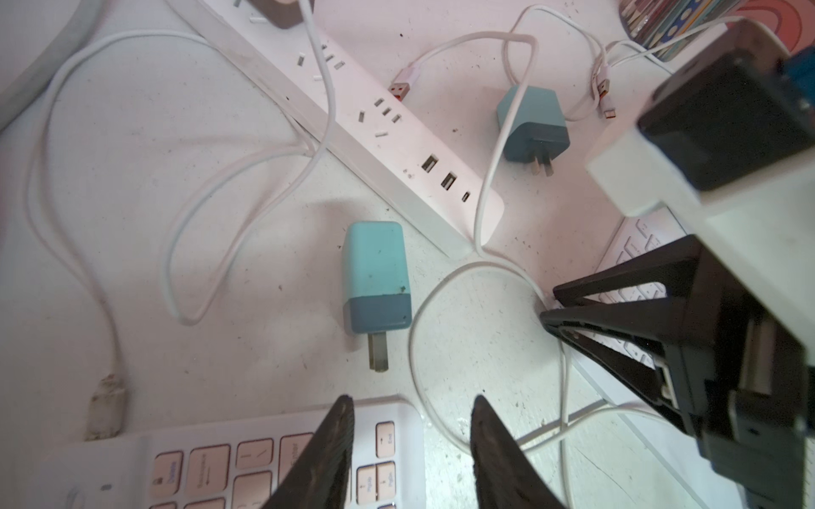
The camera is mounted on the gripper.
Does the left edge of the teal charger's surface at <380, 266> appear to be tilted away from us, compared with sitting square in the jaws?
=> nope
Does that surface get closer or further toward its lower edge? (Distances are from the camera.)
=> closer
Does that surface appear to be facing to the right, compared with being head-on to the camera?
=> yep
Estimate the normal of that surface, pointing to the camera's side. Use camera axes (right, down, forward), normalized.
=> [0.27, -0.29, -0.92]
